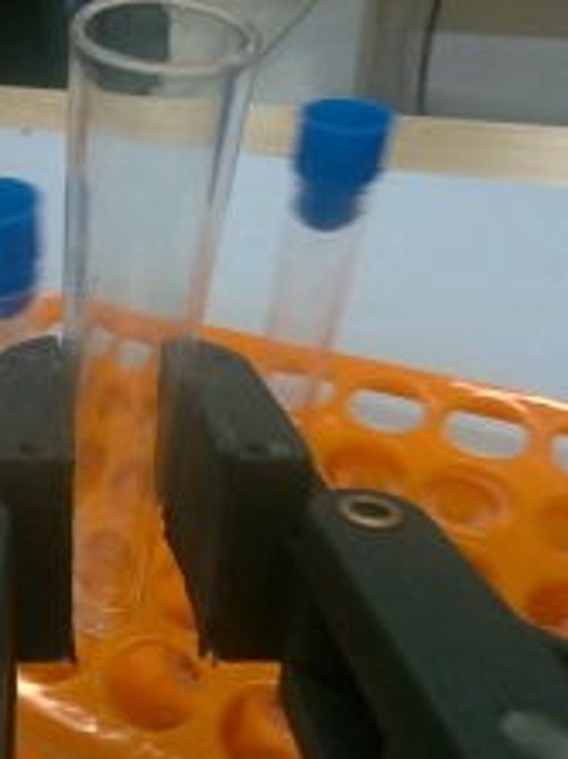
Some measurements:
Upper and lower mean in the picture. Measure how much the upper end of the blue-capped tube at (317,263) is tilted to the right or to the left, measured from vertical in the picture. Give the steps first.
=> Ends: upper (346,99); lower (290,413)
Result: 10 deg right.
